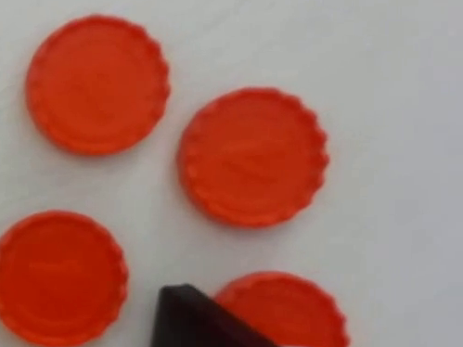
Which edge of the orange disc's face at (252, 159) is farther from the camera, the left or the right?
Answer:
The right edge.
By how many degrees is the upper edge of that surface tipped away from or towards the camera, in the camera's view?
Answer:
2 deg away from the camera.
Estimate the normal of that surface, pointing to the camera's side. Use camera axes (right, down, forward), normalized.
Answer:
x=0.42, y=-0.01, z=-0.91
